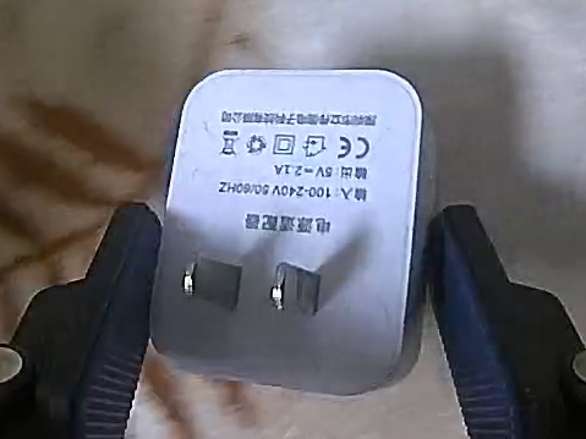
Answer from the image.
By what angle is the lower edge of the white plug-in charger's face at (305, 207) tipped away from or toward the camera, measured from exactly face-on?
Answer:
Toward the camera by 8°.
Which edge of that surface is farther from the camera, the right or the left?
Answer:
The left edge.
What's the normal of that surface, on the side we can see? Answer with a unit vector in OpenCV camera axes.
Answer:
x=-0.29, y=-0.12, z=-0.95
